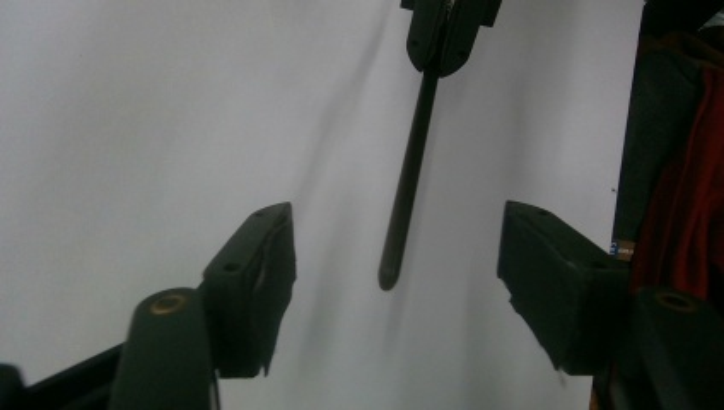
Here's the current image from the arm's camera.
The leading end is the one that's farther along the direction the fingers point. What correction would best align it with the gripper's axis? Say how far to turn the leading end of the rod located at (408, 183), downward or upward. turn it 45° downward
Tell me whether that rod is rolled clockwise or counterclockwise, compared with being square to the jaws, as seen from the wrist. clockwise
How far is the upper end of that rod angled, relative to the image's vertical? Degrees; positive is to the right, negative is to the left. 12
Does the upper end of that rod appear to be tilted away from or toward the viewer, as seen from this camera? away from the viewer
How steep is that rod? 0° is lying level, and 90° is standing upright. 12°
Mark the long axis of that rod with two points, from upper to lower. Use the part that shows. (431, 71) and (385, 290)
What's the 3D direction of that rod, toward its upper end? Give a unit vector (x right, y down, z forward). [0.23, -0.86, 0.45]
